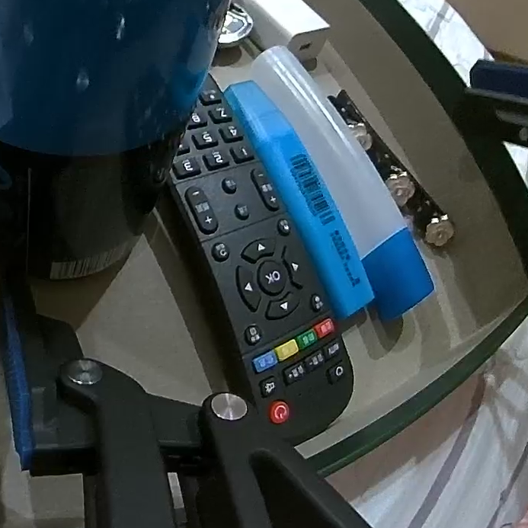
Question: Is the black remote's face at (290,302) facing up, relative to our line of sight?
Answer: Yes

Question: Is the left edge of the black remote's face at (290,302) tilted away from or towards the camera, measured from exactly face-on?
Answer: Towards

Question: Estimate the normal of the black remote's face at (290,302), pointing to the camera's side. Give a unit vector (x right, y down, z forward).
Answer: x=0.48, y=-0.35, z=-0.81

